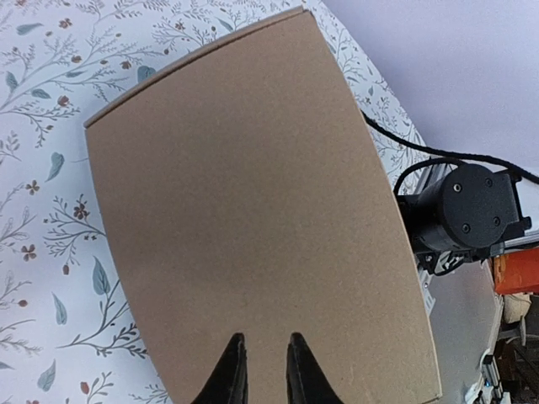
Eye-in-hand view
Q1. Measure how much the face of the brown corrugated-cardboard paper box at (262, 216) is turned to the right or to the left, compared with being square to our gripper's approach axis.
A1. 18° left

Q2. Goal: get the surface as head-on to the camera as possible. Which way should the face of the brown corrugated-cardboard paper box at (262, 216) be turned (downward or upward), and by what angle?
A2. Turn it 3° up

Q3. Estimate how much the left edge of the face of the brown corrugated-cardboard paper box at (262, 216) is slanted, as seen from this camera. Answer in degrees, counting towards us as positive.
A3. -18

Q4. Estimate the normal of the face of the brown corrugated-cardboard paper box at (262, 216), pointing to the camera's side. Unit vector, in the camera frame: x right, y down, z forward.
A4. (-0.28, 0.00, -0.96)

